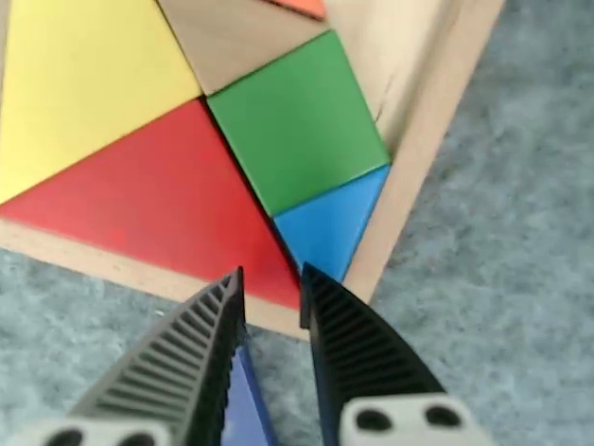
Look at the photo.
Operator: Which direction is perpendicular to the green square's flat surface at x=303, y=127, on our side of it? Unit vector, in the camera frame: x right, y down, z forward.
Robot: (-0.03, 0.30, -0.95)
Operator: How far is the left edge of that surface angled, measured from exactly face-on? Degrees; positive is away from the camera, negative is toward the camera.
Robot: 1
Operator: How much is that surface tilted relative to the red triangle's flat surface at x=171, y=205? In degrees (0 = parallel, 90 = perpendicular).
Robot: 1 degree
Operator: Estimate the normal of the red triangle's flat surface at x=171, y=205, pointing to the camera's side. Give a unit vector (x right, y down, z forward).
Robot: (-0.03, 0.31, -0.95)
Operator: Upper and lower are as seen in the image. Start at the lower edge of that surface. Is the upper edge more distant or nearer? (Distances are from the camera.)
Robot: nearer
